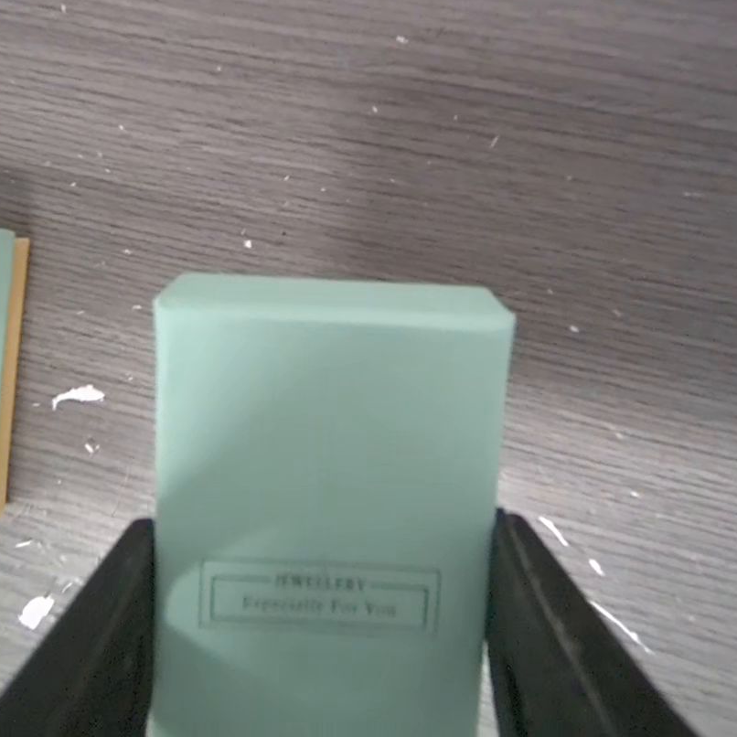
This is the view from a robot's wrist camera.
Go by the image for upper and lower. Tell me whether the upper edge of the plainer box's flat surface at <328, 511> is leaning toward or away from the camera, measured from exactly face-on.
Toward.
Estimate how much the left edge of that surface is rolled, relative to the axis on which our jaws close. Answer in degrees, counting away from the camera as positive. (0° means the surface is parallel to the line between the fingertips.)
1
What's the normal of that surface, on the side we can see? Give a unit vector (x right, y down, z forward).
[0.02, 0.34, -0.94]
